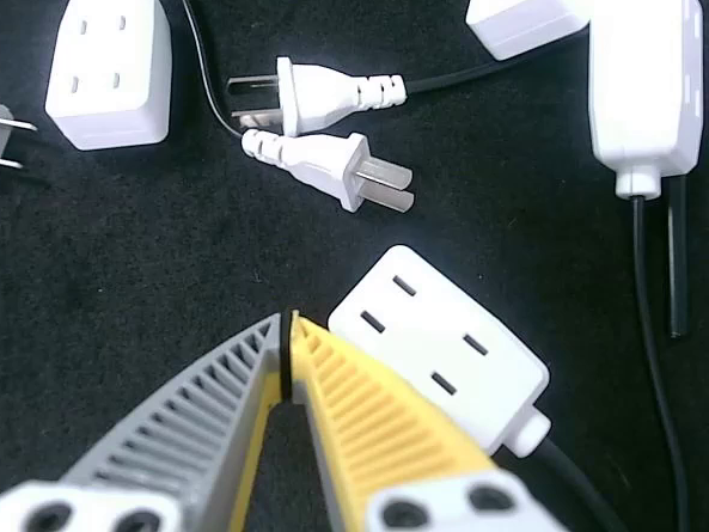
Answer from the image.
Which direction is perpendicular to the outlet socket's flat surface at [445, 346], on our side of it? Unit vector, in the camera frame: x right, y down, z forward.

[0.02, -0.21, -0.98]

